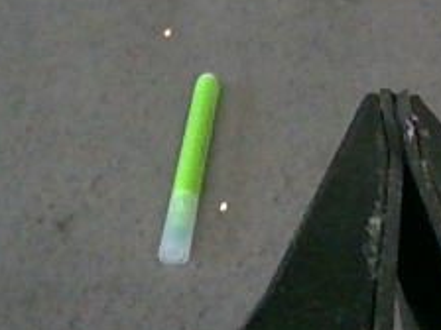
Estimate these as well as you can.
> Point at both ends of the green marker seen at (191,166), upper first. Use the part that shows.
(210,73) and (171,264)
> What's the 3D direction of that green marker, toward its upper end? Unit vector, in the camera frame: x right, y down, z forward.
x=0.12, y=-0.77, z=0.63
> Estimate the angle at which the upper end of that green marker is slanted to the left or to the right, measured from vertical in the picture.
12° right
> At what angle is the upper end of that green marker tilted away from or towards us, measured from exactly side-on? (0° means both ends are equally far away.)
39° away
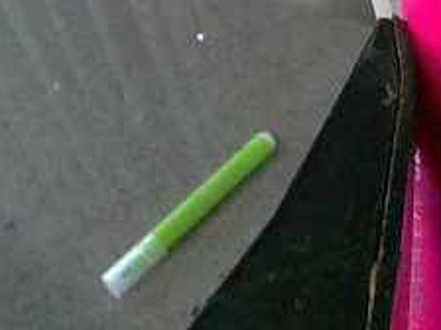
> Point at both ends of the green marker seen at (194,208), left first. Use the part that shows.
(107,289) and (272,136)
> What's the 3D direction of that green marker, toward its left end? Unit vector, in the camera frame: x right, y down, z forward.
x=-0.73, y=0.64, z=-0.25
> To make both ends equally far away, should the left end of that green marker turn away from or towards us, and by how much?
turn it 12° away from us
